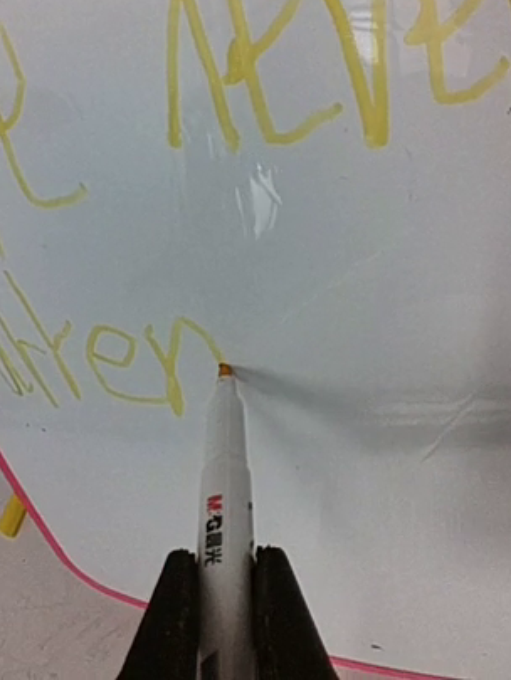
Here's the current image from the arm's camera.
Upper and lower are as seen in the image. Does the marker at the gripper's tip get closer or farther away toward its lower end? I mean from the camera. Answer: Closer
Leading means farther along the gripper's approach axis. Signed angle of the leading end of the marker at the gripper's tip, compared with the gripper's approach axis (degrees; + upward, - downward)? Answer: -3
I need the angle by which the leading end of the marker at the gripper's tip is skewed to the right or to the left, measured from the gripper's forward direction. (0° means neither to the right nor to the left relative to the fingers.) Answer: 0°
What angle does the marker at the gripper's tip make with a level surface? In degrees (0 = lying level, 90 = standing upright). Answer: 19°
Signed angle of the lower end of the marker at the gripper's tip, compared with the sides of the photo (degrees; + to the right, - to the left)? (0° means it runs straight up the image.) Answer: 0
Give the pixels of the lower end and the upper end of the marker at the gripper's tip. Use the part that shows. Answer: <226, 679> and <226, 365>
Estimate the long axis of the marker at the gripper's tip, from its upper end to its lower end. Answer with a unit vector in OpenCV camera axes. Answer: [0.04, 0.50, -0.87]
